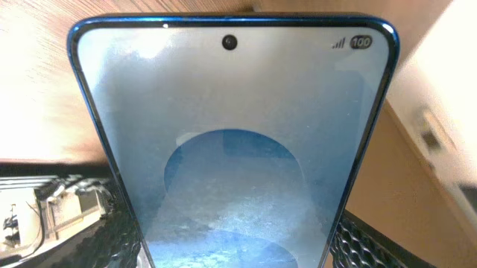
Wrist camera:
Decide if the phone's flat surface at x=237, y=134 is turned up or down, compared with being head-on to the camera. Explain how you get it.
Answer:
Normal (right, down, forward): [-0.01, 0.51, -0.86]
Result: down
